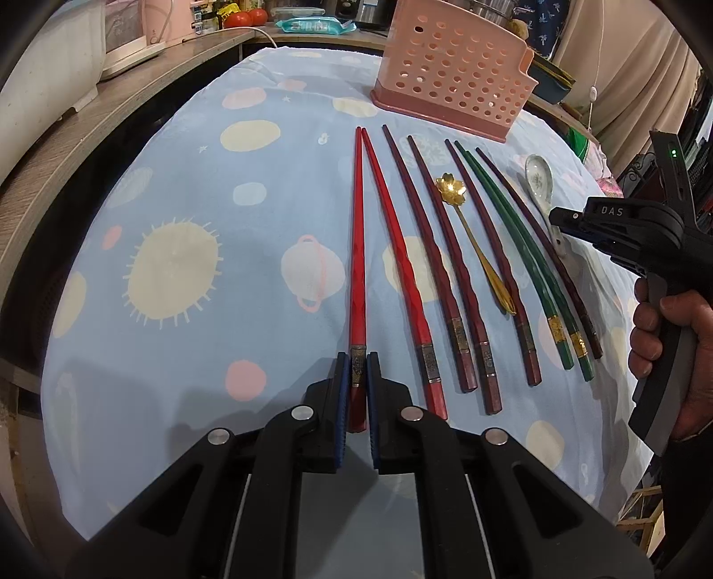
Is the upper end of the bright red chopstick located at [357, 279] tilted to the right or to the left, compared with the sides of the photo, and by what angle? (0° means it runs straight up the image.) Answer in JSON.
{"direction": "none", "degrees": 0}
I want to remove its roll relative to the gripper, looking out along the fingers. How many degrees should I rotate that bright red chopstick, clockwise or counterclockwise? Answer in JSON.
{"turn": "none", "degrees": 0}
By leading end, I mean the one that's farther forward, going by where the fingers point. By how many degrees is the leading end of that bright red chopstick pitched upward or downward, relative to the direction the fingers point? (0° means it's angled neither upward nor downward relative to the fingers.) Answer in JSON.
{"direction": "up", "degrees": 46}
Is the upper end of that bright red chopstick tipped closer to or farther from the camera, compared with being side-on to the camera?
Farther
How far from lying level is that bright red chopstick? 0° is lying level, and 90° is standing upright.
1°
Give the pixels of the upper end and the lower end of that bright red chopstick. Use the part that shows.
[358, 127] and [357, 431]
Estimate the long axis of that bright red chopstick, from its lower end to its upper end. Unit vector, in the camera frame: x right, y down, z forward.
x=0.00, y=-0.88, z=0.48
